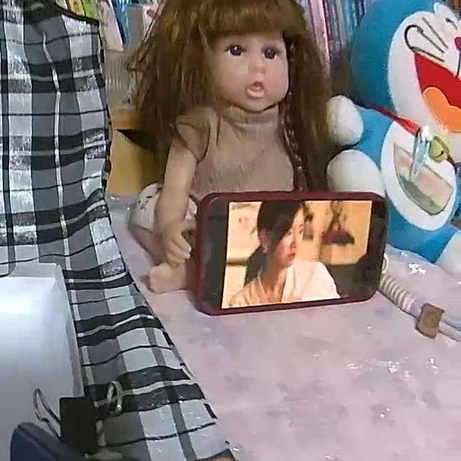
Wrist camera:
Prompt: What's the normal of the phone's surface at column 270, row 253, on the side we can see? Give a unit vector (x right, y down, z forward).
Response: [0.41, 0.26, -0.87]

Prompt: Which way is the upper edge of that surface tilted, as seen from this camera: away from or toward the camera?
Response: Toward the camera.

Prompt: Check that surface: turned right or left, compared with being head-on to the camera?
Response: Right.

